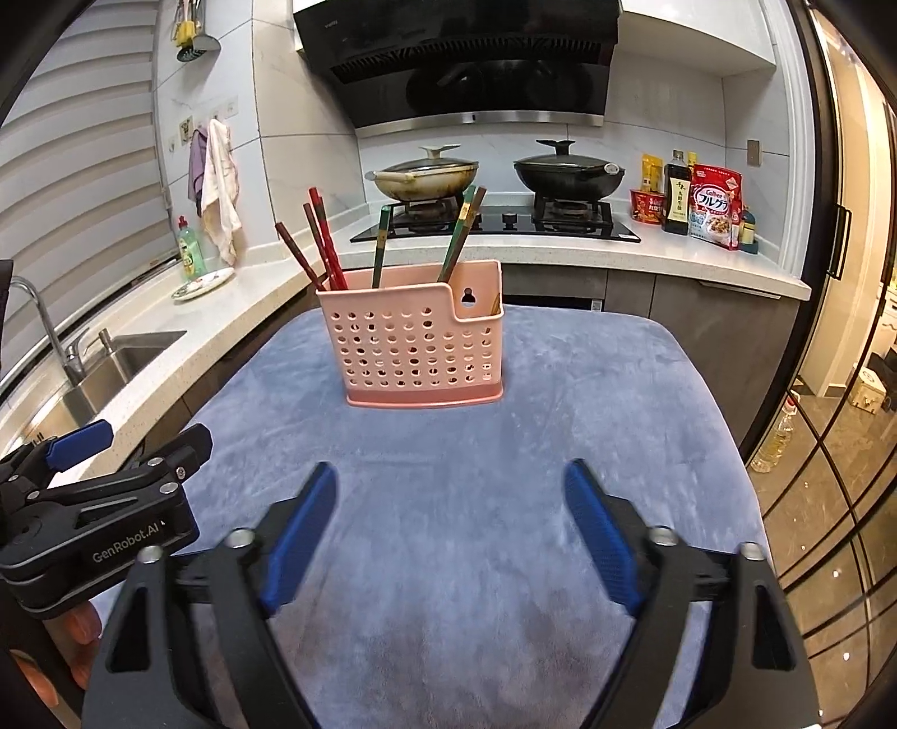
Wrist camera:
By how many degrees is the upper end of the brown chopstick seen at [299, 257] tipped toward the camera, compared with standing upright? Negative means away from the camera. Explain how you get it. Ends: upper [276, 222]; lower [323, 291]
Axis, lower to upper (right, down, forward): [-0.45, -0.73, -0.51]
Up: [-0.08, -0.82, -0.57]
Result: -10
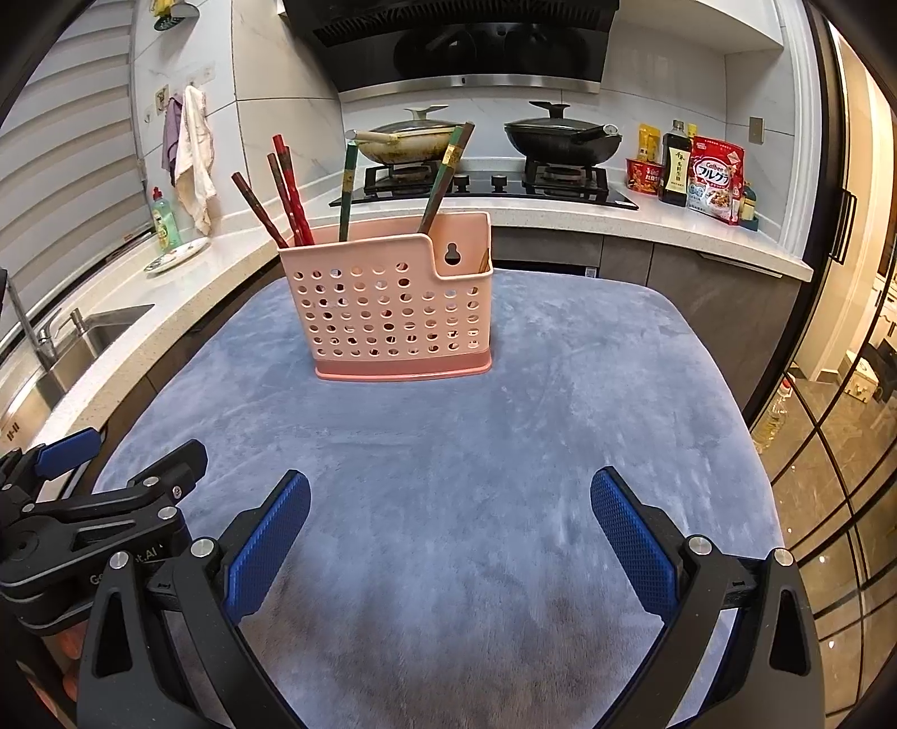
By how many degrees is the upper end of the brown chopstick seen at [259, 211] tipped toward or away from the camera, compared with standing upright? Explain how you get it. Ends: upper [234, 173]; lower [285, 249]
Axis, lower to upper (right, down, forward): [-0.38, -0.66, -0.65]
Up: [-0.05, -0.77, -0.64]
Result: Away by 6 deg
